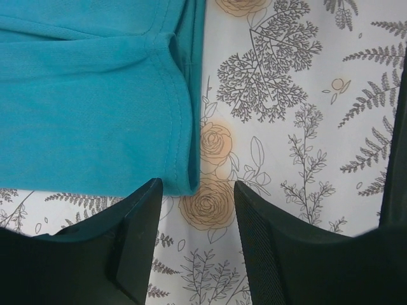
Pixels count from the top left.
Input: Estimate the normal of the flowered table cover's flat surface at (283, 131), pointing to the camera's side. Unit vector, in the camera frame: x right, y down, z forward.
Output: (-0.07, 0.04, -1.00)
